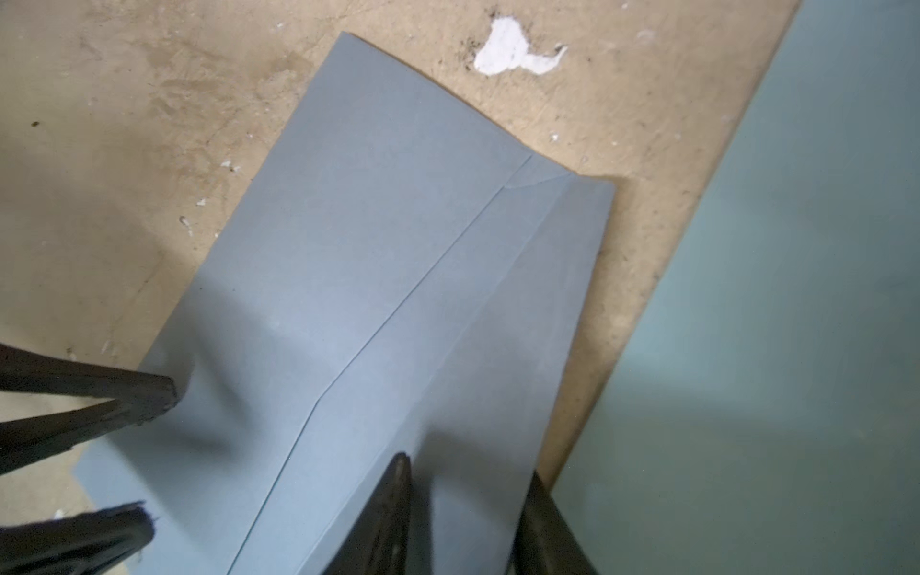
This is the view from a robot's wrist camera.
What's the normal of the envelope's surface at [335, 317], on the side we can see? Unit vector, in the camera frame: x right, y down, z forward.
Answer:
[-0.26, -0.13, -0.96]
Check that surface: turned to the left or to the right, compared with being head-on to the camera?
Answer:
left
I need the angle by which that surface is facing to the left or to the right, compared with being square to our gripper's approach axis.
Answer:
18° left
